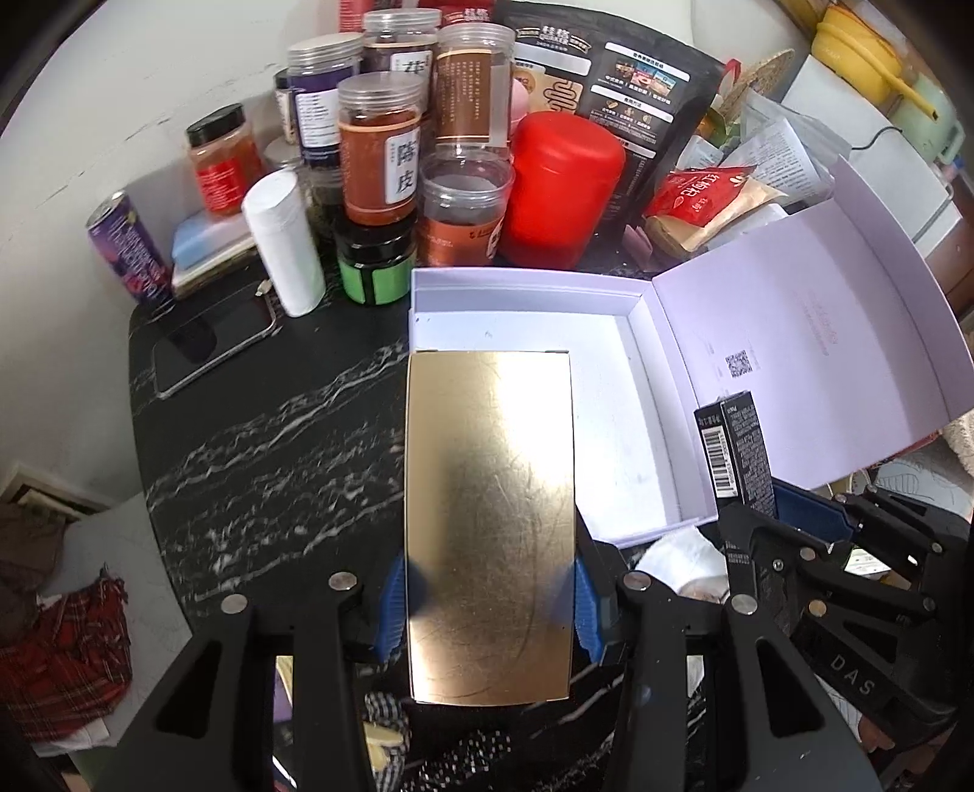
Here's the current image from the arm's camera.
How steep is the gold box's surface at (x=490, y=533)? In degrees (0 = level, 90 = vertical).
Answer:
13°
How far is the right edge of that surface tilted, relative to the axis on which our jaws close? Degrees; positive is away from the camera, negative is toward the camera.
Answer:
3
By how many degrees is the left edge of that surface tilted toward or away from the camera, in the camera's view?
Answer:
5° toward
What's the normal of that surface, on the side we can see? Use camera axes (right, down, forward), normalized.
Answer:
[0.08, -0.20, -0.98]
